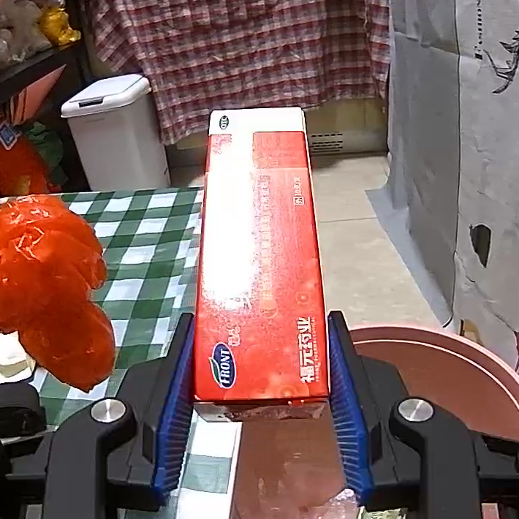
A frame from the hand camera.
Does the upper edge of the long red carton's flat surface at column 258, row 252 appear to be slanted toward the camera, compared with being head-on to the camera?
No.

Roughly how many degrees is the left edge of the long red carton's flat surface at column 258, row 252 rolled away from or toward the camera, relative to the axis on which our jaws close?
Away by 3 degrees.

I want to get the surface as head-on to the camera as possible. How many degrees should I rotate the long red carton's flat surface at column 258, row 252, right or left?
Turn it right by 3 degrees.

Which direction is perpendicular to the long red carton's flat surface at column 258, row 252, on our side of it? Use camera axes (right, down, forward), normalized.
x=-0.05, y=-0.51, z=-0.86

